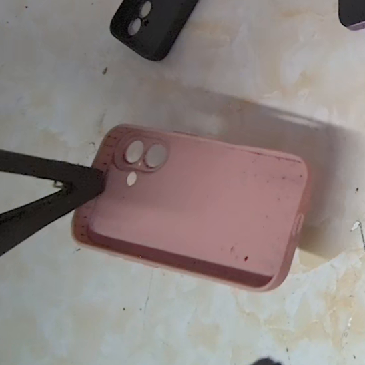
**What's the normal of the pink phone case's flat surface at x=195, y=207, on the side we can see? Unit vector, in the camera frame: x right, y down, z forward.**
[-0.67, -0.19, -0.71]

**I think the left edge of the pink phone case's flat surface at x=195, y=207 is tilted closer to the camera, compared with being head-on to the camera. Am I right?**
No

